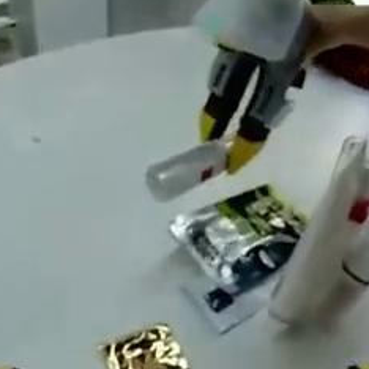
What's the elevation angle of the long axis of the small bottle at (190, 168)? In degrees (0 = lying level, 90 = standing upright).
1°.
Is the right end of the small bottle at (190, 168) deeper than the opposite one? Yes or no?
Yes.
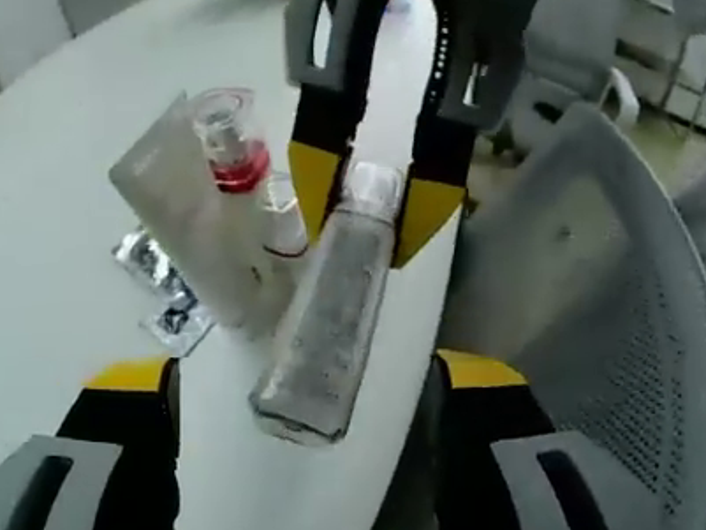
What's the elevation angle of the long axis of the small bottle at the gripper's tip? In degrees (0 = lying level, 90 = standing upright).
8°.
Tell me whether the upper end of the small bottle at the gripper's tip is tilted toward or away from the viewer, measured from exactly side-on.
Away.
